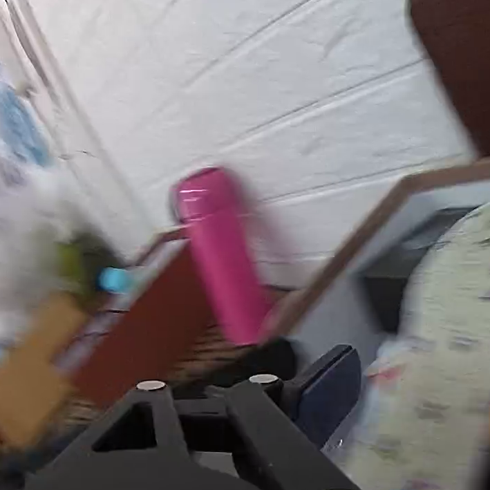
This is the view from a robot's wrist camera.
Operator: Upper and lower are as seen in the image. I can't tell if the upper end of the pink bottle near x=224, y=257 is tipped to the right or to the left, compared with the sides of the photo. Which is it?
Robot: Left
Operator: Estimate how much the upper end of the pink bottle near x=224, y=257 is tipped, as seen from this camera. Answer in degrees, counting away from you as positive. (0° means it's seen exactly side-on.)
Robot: -11
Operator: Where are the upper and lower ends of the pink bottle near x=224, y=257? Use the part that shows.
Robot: x=202, y=169 and x=251, y=344
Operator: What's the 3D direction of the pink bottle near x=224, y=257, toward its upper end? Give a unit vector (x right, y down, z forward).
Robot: (-0.26, -0.95, -0.18)
